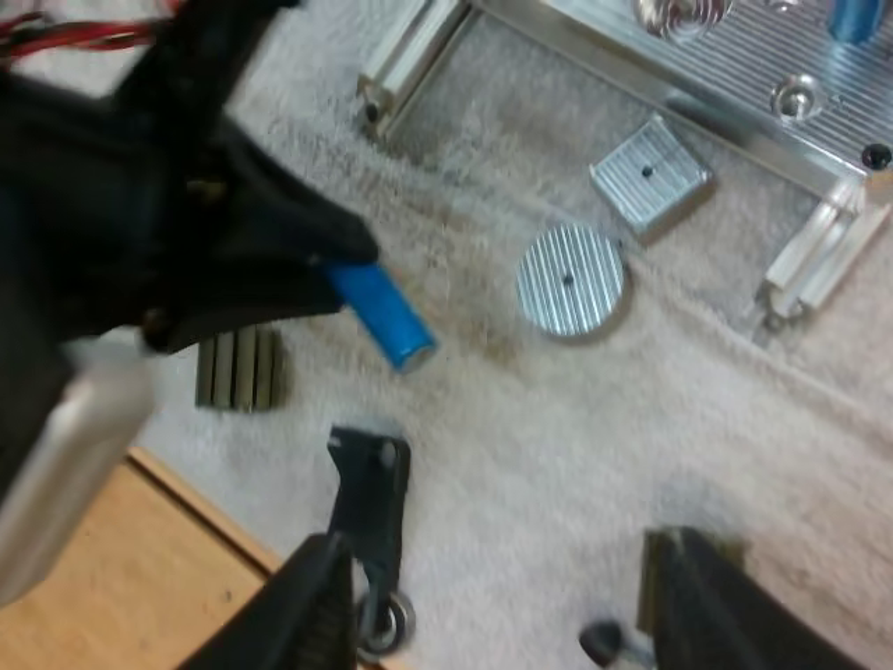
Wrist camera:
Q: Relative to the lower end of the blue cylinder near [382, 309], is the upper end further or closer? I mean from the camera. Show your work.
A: Ends: upper [340, 256]; lower [424, 362]
Axis, lower to upper (right, down, forward): x=-0.58, y=-0.70, z=0.42
Result: further
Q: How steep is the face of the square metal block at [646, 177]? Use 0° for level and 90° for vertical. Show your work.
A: Normal (right, down, forward): x=-0.33, y=-0.20, z=-0.92
Up: x=-0.32, y=-0.19, z=-0.93
Result: 1°
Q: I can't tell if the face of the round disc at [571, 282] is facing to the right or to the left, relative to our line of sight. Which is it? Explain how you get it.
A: Normal (right, down, forward): x=-0.35, y=-0.20, z=-0.92
Result: left
